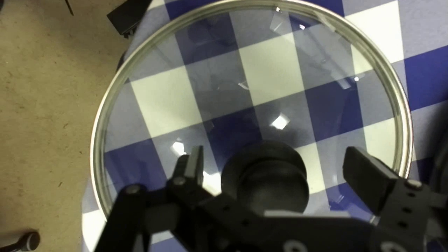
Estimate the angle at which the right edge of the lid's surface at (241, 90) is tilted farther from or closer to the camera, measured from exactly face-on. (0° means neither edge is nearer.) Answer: 8 degrees farther from the camera.
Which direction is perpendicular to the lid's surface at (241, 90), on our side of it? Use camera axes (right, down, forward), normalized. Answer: x=0.07, y=0.25, z=-0.97
